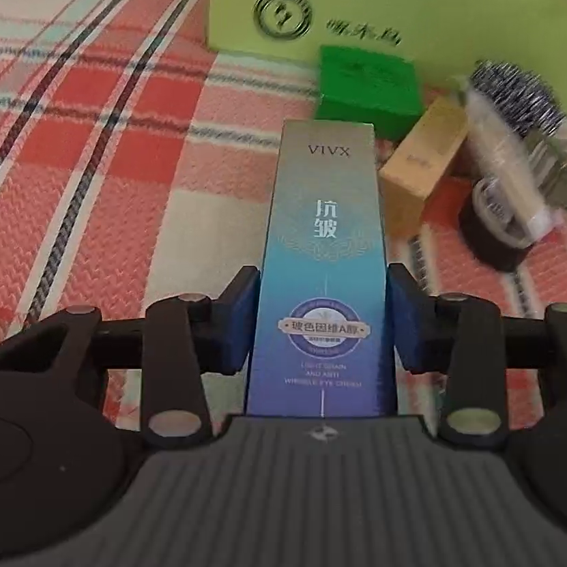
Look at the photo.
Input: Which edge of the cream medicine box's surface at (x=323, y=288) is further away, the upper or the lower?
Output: The upper edge
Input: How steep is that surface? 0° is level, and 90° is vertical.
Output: 8 degrees
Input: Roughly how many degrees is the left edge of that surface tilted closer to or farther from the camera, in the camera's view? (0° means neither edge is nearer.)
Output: 4 degrees closer to the camera
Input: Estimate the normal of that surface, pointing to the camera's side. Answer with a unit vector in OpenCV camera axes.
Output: (0.00, -0.59, -0.80)
